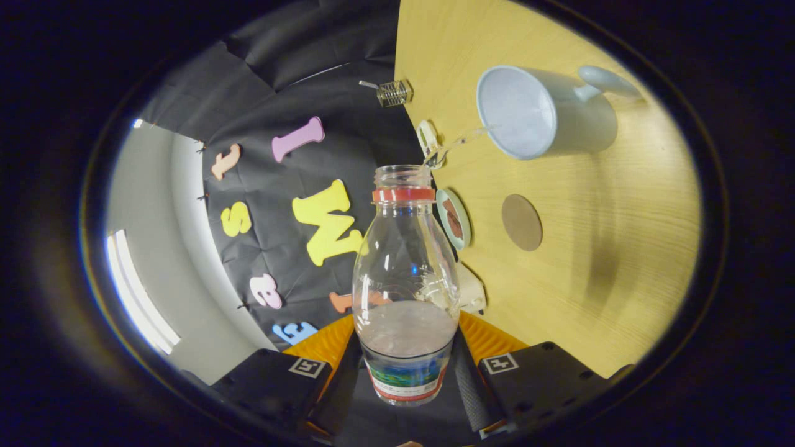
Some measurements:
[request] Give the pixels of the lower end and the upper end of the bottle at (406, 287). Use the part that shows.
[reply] (412, 406) and (399, 165)
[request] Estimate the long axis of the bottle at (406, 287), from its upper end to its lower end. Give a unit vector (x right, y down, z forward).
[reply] x=0.04, y=1.00, z=-0.09
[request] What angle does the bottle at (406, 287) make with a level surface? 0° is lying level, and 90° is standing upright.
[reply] 13°
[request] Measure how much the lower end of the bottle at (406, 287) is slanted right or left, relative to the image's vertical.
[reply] right by 3°
